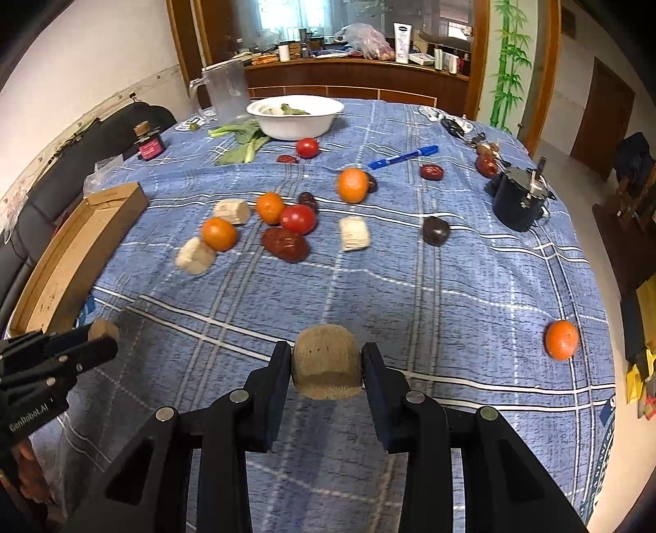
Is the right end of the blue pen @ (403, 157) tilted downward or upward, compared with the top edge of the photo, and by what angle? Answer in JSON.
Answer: {"direction": "up", "degrees": 16}
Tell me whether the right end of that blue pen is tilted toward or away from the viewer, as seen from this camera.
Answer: Away
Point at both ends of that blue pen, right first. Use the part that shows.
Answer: (438, 147) and (368, 168)
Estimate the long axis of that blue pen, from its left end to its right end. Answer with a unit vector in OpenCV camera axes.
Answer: [0.85, -0.45, 0.27]
